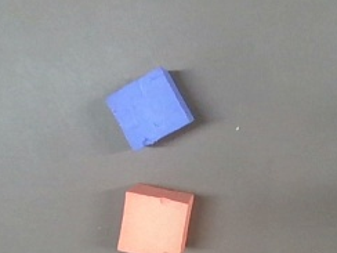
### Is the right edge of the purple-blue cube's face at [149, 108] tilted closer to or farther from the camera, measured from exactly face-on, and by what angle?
Closer by 6 degrees.

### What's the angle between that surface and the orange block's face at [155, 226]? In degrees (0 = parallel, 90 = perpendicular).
4 degrees.

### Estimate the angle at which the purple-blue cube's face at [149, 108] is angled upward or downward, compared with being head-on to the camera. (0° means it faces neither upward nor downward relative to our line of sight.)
Down by 3 degrees.

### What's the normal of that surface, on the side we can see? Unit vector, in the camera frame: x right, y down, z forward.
[-0.06, 0.08, -0.99]

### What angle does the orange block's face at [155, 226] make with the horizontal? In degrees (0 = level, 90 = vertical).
0 degrees.

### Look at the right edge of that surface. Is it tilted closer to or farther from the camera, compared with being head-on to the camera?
Closer.

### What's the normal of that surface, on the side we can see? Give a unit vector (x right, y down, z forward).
[-0.12, 0.06, -0.99]

